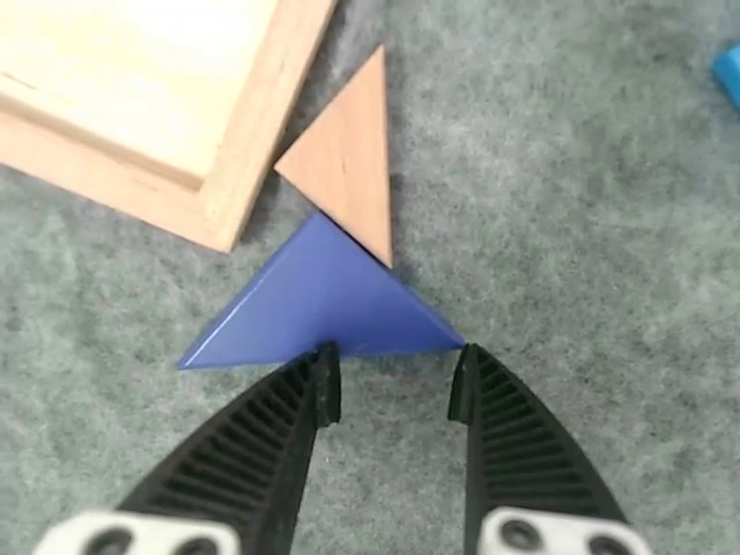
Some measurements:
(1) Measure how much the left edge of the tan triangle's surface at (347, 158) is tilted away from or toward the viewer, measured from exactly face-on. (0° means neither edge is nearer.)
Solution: Toward the viewer by 6 deg.
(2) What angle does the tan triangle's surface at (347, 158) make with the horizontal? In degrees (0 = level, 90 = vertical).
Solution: 4 deg.
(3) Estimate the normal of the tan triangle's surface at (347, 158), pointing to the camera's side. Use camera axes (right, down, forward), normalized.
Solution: (0.15, 0.15, -0.98)
